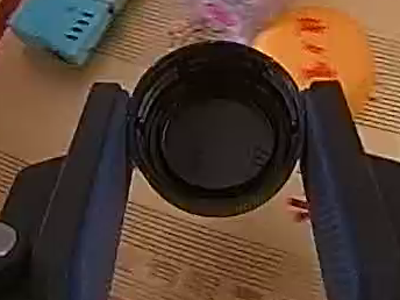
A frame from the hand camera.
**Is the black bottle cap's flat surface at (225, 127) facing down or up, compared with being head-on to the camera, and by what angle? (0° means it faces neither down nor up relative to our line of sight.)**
Down by 1 deg.

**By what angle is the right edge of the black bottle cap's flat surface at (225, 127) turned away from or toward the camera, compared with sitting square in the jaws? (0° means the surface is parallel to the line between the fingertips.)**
Toward the camera by 9 deg.

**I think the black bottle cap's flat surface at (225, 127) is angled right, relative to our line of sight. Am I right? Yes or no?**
No.

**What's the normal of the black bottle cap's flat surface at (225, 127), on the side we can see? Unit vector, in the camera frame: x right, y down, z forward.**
[-0.19, 0.05, -0.98]

